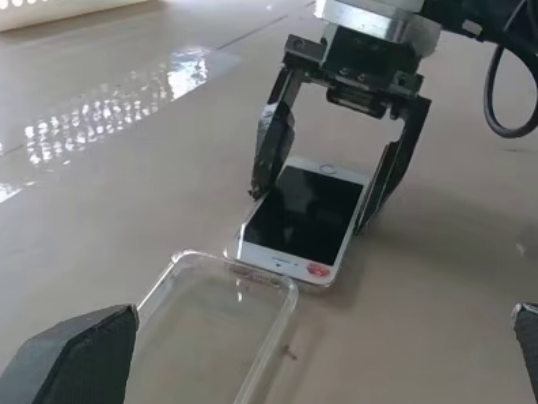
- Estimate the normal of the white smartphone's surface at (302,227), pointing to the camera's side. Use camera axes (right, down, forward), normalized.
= (0.07, -0.82, -0.56)
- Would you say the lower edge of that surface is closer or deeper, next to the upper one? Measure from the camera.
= closer
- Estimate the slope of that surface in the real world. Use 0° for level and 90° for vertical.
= 3 deg
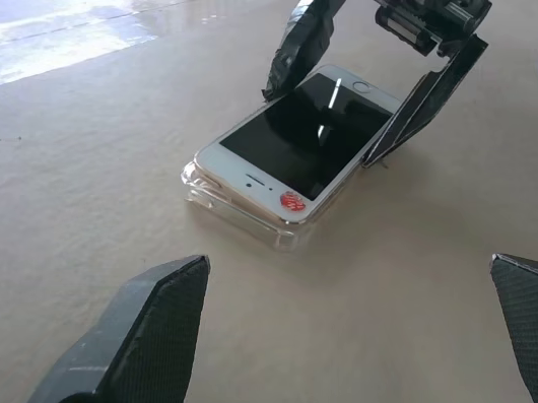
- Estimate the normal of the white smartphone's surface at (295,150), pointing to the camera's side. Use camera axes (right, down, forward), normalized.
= (0.13, -0.65, -0.75)
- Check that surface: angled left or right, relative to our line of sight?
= right
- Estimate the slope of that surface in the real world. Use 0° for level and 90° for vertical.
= 6 deg
